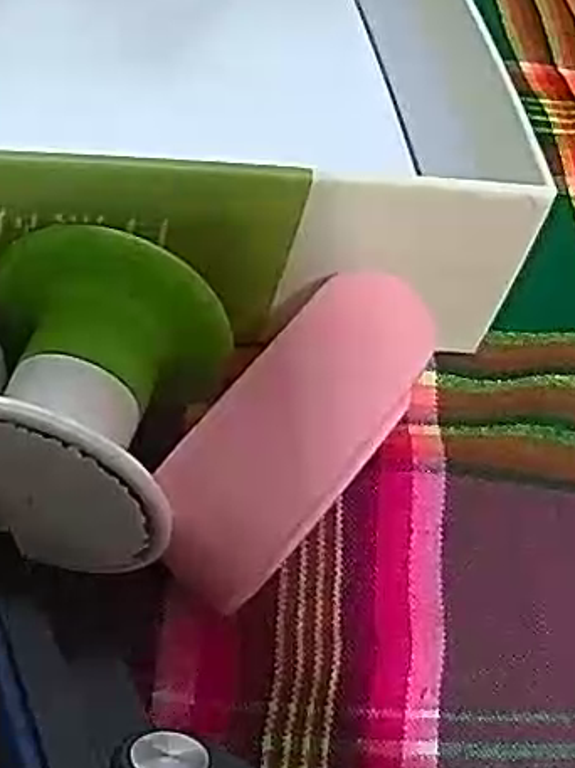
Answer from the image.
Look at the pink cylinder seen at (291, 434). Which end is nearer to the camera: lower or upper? Lower.
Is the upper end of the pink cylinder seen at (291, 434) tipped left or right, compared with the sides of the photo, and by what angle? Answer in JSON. {"direction": "right", "degrees": 36}
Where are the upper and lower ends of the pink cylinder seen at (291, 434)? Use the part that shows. (397, 276) and (176, 586)
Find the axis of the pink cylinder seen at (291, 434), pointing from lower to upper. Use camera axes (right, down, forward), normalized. [0.51, -0.68, 0.52]
